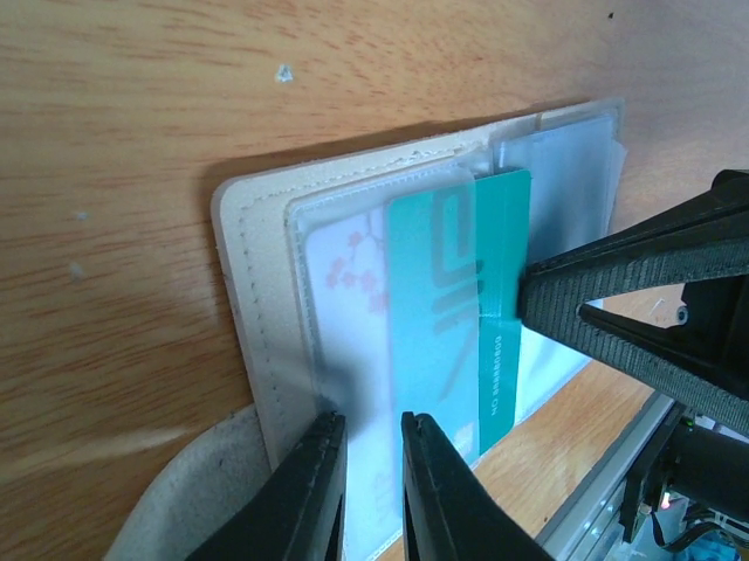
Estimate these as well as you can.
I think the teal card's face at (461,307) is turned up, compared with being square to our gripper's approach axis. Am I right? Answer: Yes.
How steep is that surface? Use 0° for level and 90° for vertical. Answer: 3°.
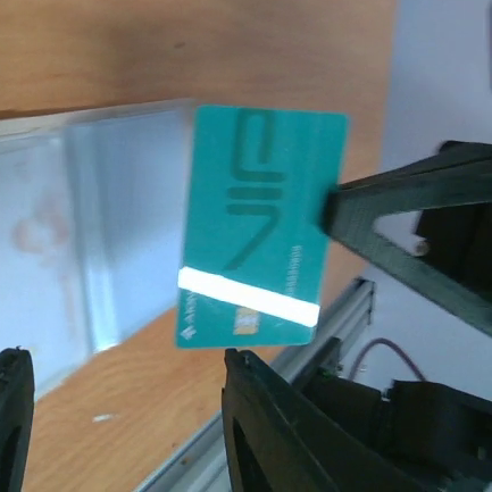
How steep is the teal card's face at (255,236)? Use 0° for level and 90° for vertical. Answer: 41°.
